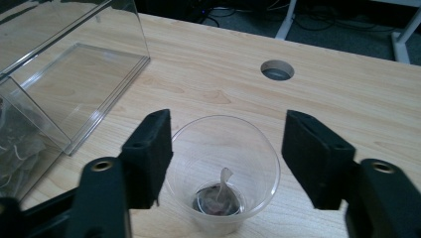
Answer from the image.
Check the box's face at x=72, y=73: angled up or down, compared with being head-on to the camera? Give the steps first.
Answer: Normal (right, down, forward): x=0.95, y=0.24, z=-0.21
Result: Down
